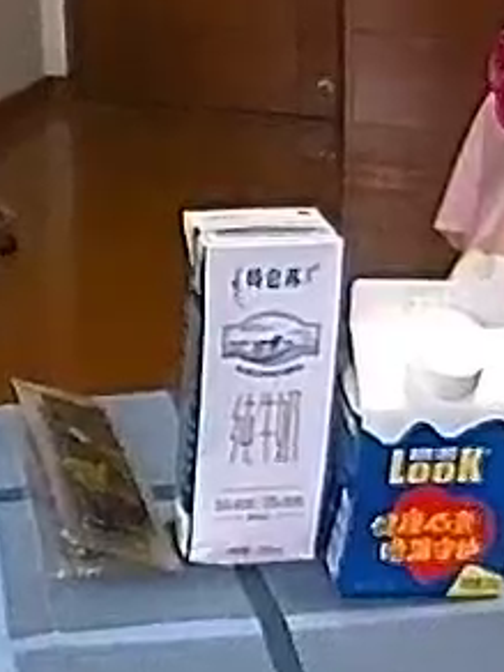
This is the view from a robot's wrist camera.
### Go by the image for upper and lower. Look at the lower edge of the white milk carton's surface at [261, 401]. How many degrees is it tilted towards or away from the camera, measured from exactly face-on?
Away by 25 deg.

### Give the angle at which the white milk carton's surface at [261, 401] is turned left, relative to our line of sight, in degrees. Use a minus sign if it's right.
-14

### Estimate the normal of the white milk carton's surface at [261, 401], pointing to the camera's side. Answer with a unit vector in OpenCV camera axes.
[0.22, 0.37, -0.90]

